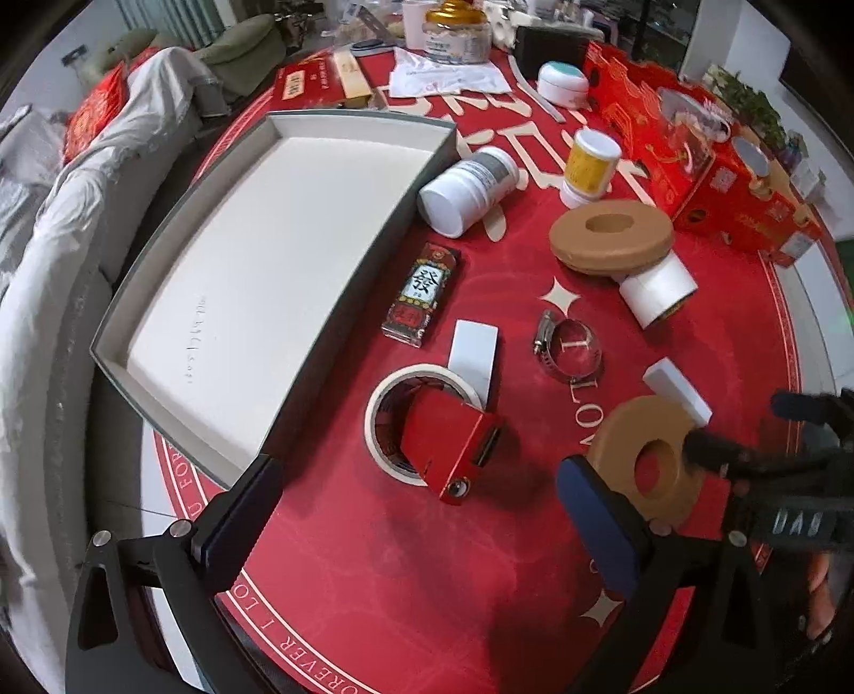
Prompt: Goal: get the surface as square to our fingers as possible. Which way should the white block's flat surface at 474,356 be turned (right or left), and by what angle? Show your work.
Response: Normal (right, down, forward): (-0.06, -0.37, -0.93)
Fingers: (-0.03, -0.21, 0.98)
Result: Turn it 6 degrees right.

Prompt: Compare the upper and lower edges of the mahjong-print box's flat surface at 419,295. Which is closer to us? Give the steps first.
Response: Normal (right, down, forward): (-0.03, -0.36, -0.93)
Result: The lower edge.

